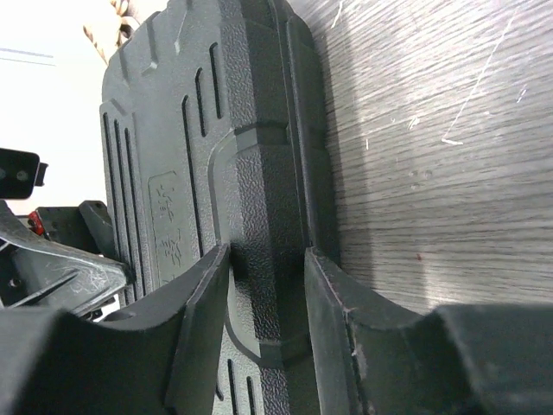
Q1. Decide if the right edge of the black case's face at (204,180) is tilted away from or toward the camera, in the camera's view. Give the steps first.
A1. Normal (right, down, forward): (-0.72, 0.07, -0.69)
Result: toward the camera

